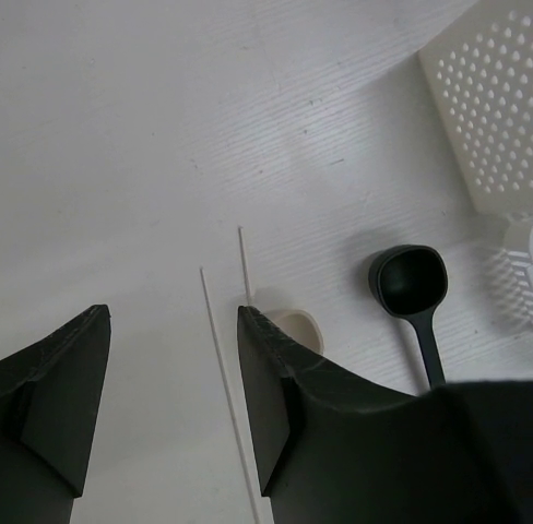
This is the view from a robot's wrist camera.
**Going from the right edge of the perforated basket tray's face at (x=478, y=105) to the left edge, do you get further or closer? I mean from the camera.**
Further.

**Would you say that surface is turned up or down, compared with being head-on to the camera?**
Down.

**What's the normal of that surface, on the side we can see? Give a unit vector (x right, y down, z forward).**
(-0.92, 0.39, -0.09)

